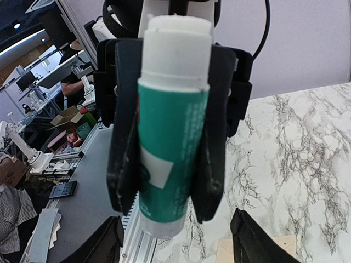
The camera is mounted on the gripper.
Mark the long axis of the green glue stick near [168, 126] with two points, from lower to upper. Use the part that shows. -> [162, 238] and [175, 15]
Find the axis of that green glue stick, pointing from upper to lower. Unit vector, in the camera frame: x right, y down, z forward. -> x=-0.07, y=0.91, z=0.41
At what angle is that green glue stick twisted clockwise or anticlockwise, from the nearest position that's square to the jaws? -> 4 degrees clockwise.
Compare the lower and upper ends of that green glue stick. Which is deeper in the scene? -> Lower.
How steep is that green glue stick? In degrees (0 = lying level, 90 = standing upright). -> 61 degrees.
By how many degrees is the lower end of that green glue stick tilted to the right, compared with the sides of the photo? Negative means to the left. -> -3
